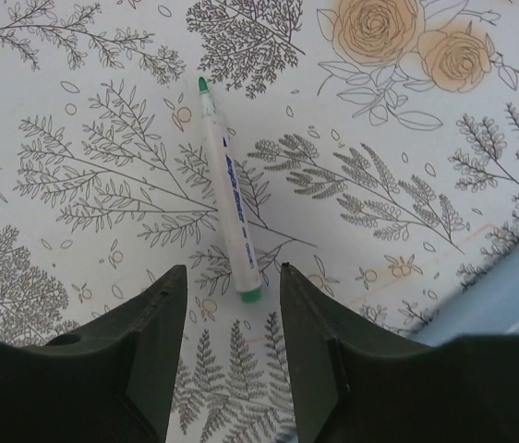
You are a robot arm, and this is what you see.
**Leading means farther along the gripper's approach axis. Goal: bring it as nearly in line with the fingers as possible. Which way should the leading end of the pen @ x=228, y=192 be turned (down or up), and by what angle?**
Turn it 46 degrees down.

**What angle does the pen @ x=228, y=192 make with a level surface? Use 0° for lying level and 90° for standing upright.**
2 degrees.

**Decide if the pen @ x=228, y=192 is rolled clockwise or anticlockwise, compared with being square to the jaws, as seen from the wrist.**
Anticlockwise.

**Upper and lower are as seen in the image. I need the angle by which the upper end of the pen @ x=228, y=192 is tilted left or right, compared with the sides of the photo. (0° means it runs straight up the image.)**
13 degrees left.

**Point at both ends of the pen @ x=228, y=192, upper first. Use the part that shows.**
x=202, y=77 and x=252, y=302

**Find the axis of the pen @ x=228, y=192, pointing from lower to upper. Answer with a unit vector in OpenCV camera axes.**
x=-0.21, y=-0.97, z=-0.10

